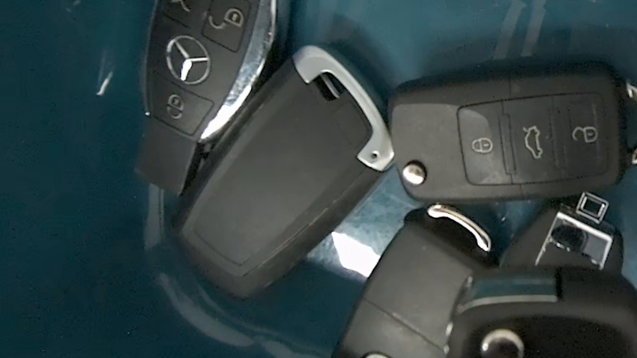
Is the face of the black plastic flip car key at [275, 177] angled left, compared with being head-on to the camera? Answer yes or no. yes
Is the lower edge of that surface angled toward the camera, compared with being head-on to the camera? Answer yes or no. no
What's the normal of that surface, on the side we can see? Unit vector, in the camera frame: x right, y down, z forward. [-0.44, 0.25, -0.86]
